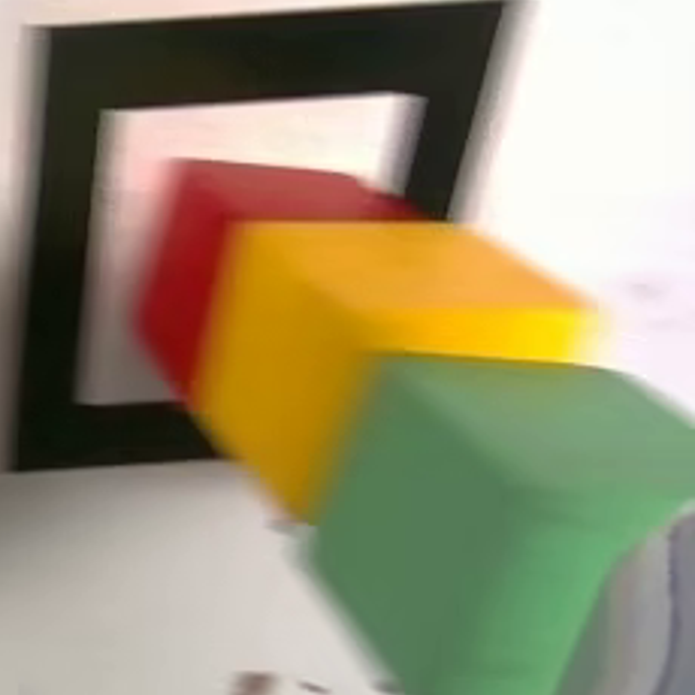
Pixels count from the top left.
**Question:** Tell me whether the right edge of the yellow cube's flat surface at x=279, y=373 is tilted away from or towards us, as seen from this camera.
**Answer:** Towards us.

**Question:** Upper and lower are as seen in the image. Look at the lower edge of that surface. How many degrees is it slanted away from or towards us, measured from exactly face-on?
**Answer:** 1 degree away from us.

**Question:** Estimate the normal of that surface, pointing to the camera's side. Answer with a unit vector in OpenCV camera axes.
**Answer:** [-0.84, 0.00, -0.54]

